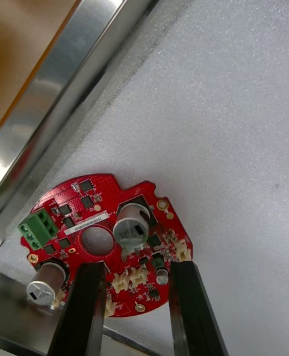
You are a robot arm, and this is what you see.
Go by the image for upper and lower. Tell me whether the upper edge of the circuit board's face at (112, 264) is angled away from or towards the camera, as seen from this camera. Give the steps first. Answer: Normal (right, down, forward): (-0.01, 0.32, -0.95)
Result: towards the camera
